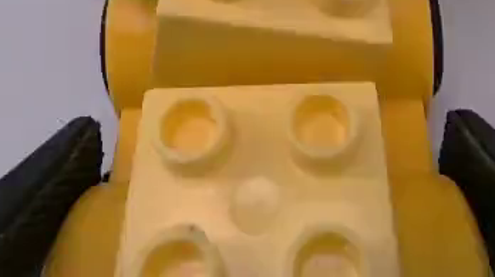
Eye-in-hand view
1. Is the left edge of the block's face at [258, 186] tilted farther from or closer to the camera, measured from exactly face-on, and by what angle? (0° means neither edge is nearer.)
farther from the camera by 5°
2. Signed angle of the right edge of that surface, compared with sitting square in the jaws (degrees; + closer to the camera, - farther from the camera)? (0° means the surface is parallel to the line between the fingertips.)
3
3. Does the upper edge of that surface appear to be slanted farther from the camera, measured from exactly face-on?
yep
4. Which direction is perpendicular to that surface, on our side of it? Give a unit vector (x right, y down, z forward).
(-0.10, -0.34, -0.94)
